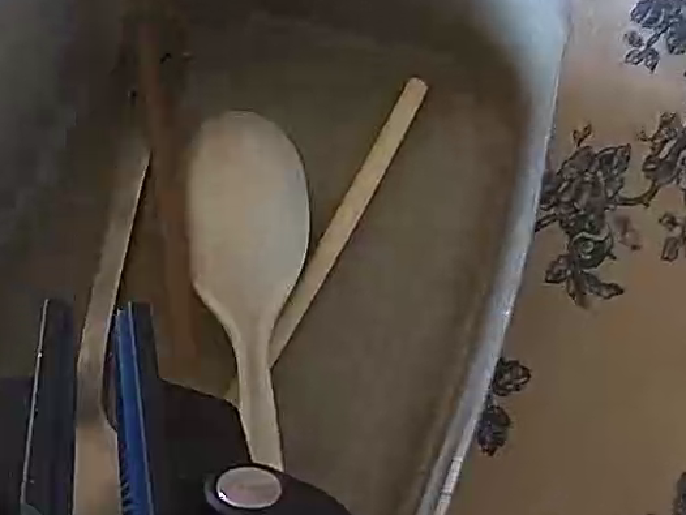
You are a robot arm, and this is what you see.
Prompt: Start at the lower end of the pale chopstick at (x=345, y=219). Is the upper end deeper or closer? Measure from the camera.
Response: deeper

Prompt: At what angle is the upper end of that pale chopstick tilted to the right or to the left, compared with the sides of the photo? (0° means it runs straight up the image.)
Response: 29 deg to the right

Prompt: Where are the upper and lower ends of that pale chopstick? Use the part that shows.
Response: (x=420, y=79) and (x=265, y=357)

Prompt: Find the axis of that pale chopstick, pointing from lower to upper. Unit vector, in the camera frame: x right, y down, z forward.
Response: [0.46, -0.82, 0.33]

